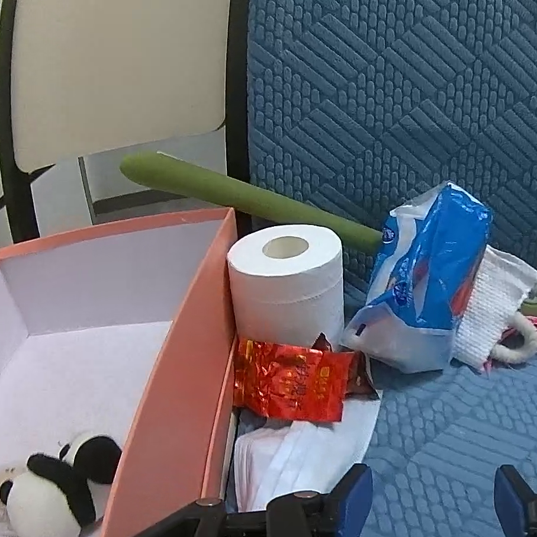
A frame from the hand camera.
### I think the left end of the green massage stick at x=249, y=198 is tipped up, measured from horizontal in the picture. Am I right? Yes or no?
Yes.

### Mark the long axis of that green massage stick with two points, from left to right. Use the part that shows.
x=121, y=162 and x=379, y=242

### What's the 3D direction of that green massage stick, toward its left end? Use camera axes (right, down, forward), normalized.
x=-0.95, y=-0.31, z=0.02

